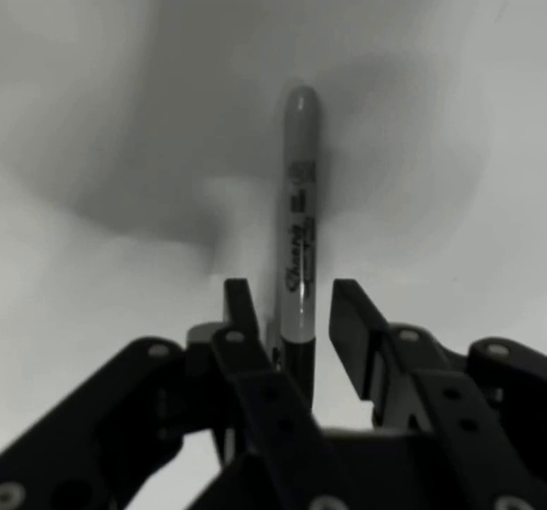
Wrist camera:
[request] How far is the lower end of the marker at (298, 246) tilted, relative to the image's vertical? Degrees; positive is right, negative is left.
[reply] -1
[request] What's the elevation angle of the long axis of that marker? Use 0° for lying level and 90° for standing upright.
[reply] 13°
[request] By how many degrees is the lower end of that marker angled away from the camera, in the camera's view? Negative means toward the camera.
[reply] 19
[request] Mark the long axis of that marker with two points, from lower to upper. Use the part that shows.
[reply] (294, 404) and (301, 86)
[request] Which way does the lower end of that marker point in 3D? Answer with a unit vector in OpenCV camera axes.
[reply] (0.00, 0.95, 0.32)
